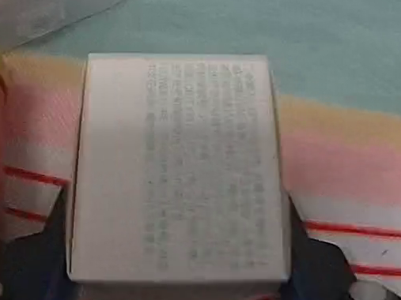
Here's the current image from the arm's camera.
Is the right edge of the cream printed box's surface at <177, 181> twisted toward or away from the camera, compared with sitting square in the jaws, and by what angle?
1° away
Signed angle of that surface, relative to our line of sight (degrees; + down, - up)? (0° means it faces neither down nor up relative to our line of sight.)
-19
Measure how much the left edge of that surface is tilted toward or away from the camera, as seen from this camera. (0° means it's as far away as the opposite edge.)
2° toward
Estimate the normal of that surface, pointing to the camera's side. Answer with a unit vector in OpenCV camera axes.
x=0.08, y=-0.38, z=-0.92
